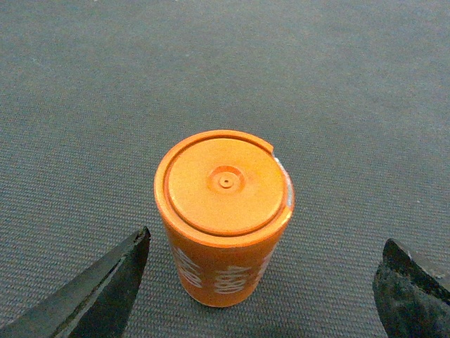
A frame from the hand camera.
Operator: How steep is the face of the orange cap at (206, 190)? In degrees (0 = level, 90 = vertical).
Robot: 4°
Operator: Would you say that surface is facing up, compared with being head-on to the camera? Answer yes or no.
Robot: yes
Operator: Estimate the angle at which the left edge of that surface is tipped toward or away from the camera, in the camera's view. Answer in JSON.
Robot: {"direction": "none", "degrees": 0}
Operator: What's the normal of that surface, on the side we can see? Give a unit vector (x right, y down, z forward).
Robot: (0.05, -0.60, -0.79)
